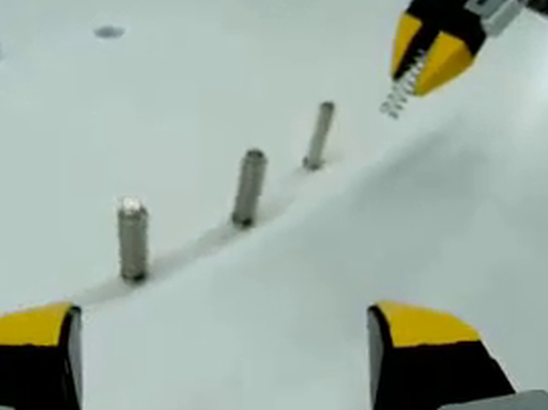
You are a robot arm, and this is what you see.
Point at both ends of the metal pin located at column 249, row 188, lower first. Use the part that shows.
column 242, row 227 and column 257, row 150
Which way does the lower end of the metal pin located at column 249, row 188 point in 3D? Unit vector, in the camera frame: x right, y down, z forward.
(-0.18, 0.72, 0.67)
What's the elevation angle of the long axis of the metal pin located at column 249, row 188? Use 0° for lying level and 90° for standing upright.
90 degrees
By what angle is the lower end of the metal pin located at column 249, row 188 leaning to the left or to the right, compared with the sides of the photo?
11 degrees to the left
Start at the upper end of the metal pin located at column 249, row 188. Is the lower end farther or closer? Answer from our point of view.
Farther
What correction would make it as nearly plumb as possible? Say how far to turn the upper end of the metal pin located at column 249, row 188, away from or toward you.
0 degrees
